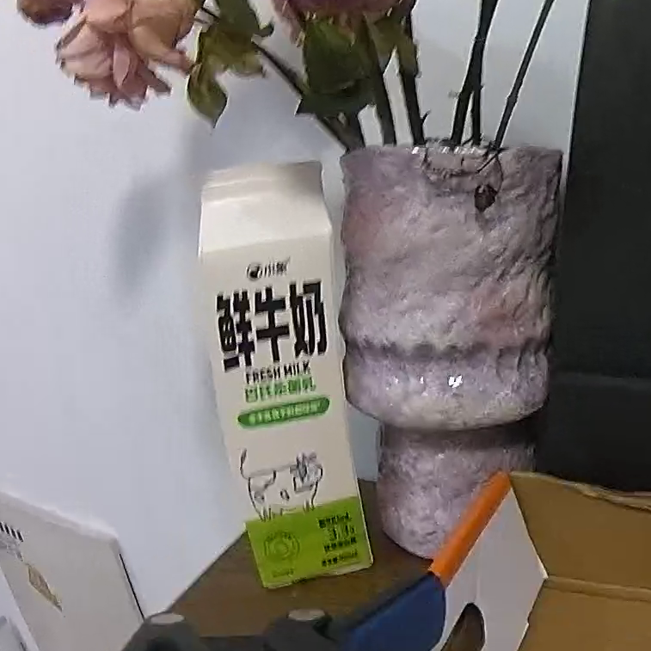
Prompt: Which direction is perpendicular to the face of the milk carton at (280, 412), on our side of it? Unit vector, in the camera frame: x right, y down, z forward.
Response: (0.11, 0.21, -0.97)

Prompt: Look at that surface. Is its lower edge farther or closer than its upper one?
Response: farther

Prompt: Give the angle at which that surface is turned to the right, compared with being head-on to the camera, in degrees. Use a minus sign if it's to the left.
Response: 3

